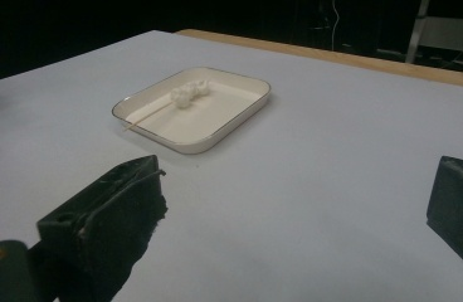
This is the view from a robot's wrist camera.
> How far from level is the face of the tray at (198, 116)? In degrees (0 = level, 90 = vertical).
1°
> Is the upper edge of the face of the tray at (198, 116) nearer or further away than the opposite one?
Further away
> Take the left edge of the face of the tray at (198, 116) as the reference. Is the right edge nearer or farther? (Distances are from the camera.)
Nearer
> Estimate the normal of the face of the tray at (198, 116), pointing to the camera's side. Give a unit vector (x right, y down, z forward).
(-0.14, -0.77, -0.63)
